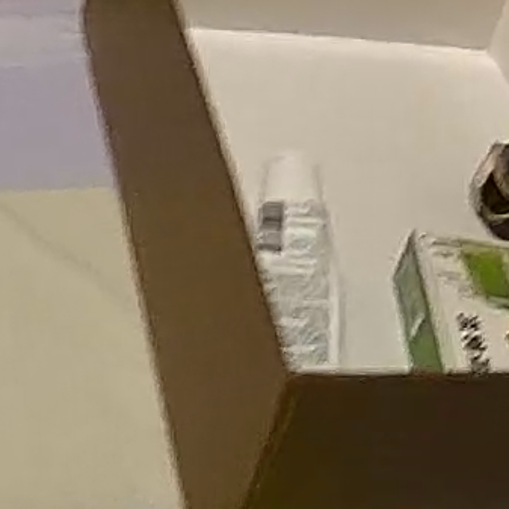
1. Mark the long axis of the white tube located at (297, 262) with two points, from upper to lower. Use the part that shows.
(281, 153) and (311, 372)
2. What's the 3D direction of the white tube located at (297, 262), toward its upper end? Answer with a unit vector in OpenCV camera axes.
[-0.10, -0.85, 0.52]
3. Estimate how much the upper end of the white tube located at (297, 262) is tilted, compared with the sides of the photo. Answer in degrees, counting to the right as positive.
-8
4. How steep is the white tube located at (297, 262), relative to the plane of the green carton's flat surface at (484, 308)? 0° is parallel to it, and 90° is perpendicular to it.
13 degrees.
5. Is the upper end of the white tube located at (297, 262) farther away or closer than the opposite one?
Farther away.
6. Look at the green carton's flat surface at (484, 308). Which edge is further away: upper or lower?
Upper.
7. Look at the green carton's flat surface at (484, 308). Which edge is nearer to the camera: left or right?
Left.
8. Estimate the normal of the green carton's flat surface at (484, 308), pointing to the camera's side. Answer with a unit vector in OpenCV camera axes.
[0.22, -0.71, -0.67]
